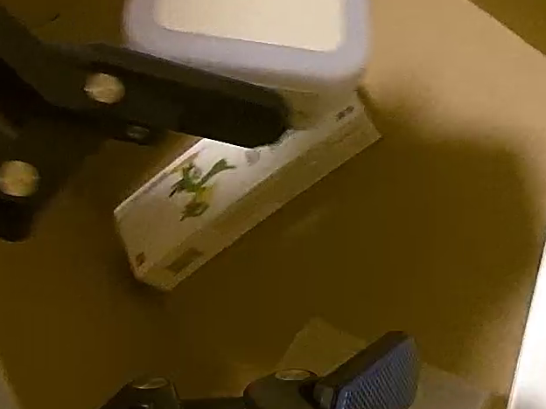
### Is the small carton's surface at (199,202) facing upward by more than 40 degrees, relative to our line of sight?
no

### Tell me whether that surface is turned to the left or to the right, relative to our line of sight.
to the left

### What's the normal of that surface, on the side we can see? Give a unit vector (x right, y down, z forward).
x=-0.45, y=-0.32, z=-0.83

